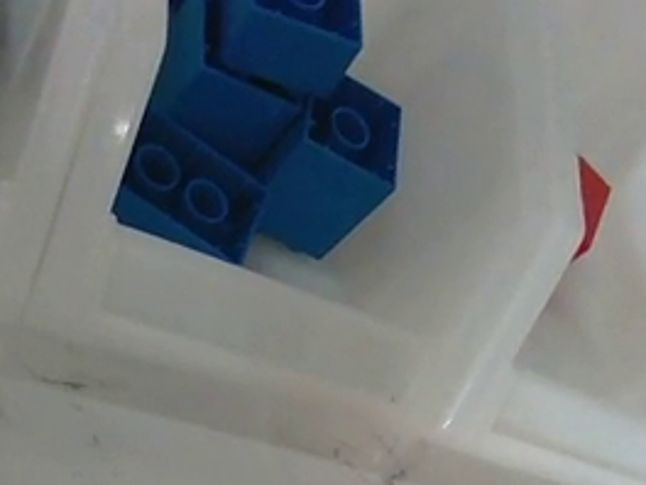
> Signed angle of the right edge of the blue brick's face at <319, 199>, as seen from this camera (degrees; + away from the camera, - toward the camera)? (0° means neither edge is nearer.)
-6
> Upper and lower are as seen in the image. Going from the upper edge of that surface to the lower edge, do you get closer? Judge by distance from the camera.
no
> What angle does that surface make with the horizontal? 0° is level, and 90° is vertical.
90°
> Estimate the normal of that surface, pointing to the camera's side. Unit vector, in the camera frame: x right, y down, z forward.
x=-0.07, y=0.76, z=-0.65
